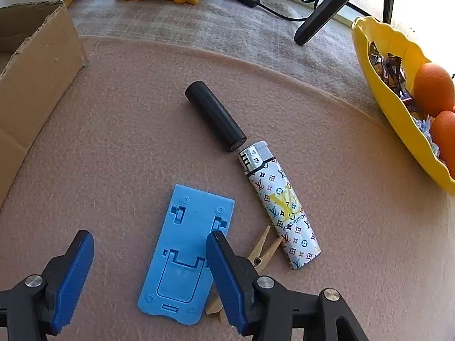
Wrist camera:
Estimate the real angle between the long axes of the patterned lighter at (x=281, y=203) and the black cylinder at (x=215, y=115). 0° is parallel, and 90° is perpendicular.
5°.
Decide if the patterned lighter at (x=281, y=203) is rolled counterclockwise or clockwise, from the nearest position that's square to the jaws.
Counterclockwise.
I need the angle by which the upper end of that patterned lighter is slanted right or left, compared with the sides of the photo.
26° left.
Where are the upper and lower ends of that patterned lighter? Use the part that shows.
(x=249, y=145) and (x=307, y=263)
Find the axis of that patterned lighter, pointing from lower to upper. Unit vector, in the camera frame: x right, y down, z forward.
(-0.47, -0.85, 0.24)
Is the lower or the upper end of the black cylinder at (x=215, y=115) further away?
Upper.
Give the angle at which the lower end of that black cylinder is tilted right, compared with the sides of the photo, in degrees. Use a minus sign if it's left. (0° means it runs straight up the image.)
37
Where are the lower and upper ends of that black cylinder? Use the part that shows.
(x=238, y=147) and (x=190, y=84)
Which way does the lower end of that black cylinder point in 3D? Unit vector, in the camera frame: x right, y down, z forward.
(0.54, 0.82, -0.18)
